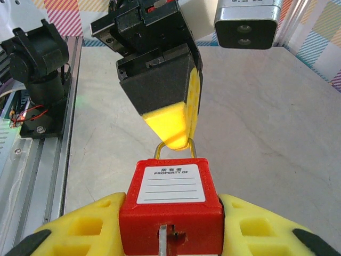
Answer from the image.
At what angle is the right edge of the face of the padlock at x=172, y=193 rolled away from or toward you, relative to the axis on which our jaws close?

3 degrees toward me.

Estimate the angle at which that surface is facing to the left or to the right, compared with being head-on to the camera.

5 degrees to the left.

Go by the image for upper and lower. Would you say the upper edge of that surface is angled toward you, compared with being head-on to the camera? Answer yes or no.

No.

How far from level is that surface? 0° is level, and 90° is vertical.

30 degrees.

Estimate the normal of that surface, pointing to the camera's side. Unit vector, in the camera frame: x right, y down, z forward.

x=-0.06, y=-0.95, z=-0.31

